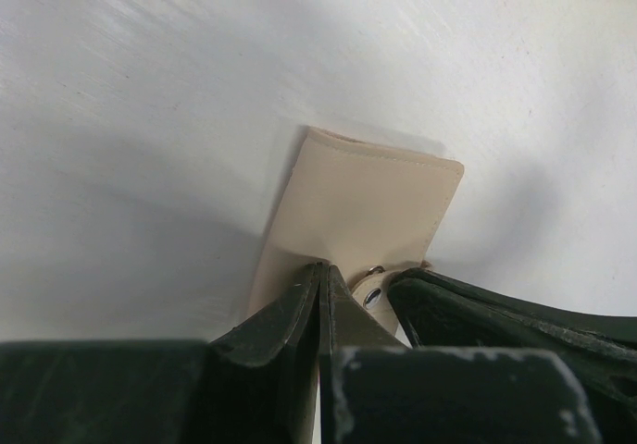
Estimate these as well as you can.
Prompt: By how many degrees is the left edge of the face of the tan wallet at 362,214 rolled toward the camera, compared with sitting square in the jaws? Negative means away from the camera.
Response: 33

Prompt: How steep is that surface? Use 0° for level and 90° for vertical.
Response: 1°.

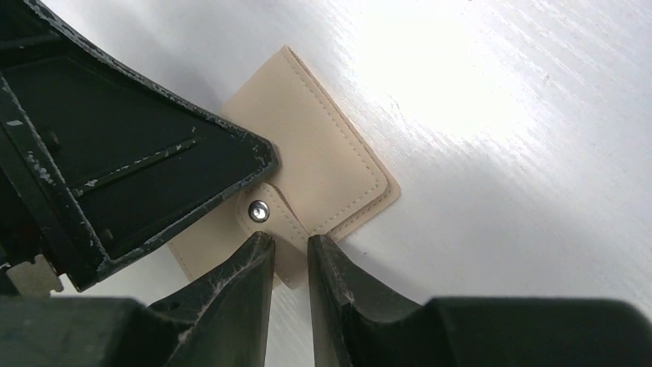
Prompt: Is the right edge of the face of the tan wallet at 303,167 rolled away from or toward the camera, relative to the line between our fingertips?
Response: Toward.

